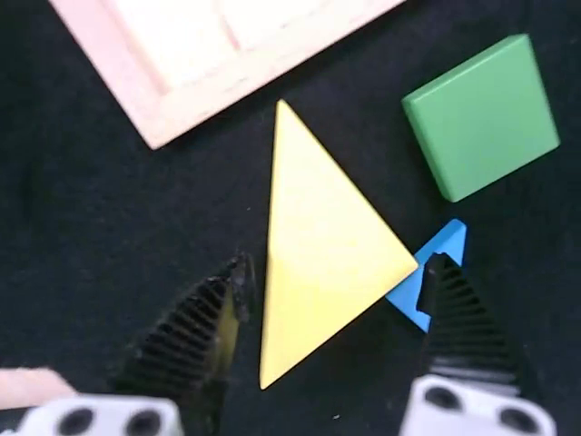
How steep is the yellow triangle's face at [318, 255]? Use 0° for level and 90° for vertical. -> 2°
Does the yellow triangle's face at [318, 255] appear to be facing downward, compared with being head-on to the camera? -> yes
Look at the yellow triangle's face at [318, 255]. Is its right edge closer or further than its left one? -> further
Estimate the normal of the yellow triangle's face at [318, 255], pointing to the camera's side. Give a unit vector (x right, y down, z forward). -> (0.14, 0.29, -0.95)
